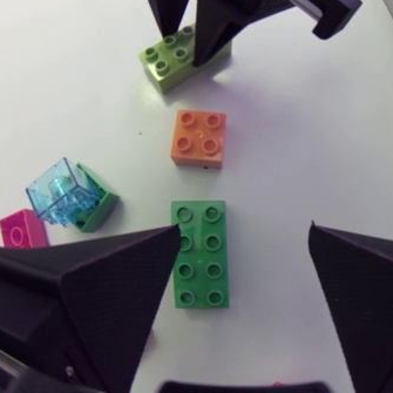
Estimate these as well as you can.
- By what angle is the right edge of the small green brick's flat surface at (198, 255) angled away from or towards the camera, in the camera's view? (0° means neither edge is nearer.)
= Towards by 5°.
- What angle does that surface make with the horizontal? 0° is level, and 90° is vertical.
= 0°.
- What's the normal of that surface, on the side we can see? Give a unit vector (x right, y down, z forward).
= [-0.10, -0.12, -0.99]
